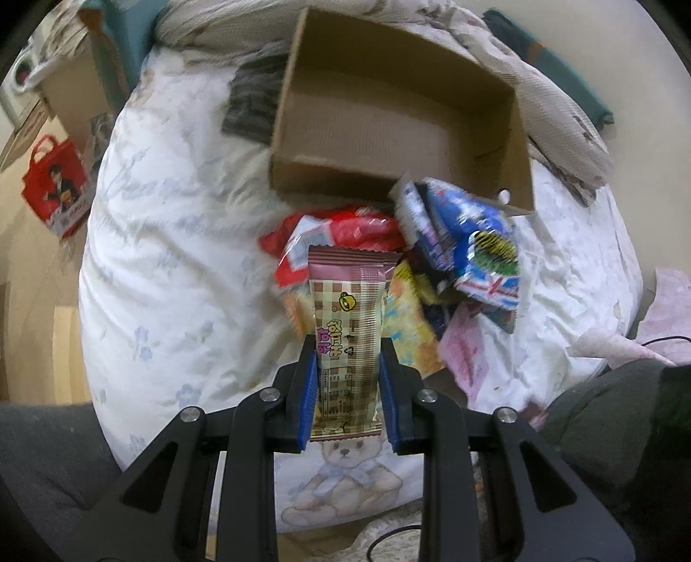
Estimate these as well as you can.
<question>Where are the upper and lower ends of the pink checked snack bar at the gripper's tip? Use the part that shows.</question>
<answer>349,246 and 348,439</answer>
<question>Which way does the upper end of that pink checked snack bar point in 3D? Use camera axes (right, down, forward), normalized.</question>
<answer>[0.00, -0.99, -0.16]</answer>
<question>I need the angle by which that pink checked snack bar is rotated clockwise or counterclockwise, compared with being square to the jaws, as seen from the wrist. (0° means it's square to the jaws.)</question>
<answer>0°</answer>
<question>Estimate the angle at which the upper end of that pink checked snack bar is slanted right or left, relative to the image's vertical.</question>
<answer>0°</answer>
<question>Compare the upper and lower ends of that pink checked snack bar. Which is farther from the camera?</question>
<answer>Lower</answer>
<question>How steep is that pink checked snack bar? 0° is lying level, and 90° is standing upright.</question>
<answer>26°</answer>
